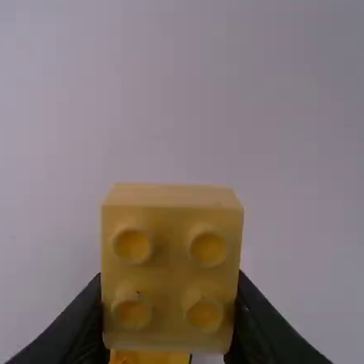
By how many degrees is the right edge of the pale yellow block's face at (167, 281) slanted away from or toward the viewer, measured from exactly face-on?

toward the viewer by 4°

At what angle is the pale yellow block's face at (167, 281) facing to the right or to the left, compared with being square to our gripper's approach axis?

to the left by 4°

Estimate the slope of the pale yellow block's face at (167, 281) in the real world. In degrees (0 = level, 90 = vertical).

19°

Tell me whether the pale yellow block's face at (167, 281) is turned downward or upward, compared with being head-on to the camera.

downward

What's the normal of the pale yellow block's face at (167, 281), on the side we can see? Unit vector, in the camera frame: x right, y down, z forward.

(-0.02, 0.14, -0.99)

